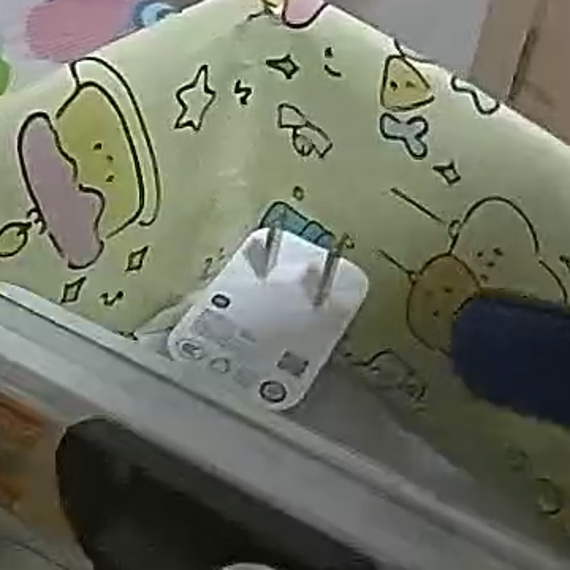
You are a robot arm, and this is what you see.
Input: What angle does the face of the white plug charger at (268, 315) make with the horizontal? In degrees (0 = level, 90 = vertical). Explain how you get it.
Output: Normal (right, down, forward): x=0.21, y=-0.65, z=-0.73
Up: x=0.17, y=-0.67, z=-0.72
Result: 3 degrees.
